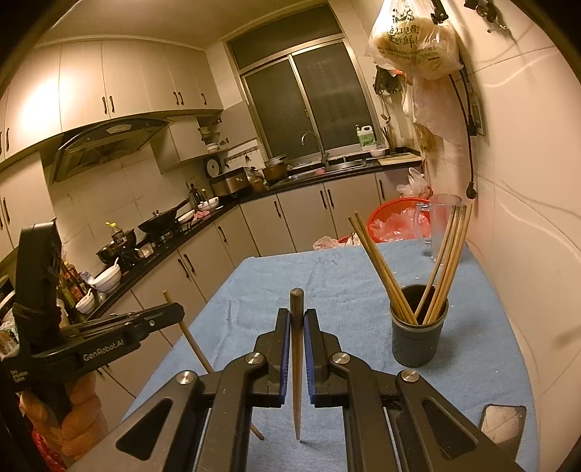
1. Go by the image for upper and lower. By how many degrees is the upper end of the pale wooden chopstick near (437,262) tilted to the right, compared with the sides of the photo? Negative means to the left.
19
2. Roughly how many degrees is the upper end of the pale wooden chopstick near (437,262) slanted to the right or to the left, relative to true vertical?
to the right by 20°
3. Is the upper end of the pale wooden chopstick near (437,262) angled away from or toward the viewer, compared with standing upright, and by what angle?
away from the viewer by 29°
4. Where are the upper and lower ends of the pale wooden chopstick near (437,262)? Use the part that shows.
(454,204) and (414,318)
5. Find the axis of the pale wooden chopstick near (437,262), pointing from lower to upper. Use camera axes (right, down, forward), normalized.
[0.25, -0.96, -0.16]
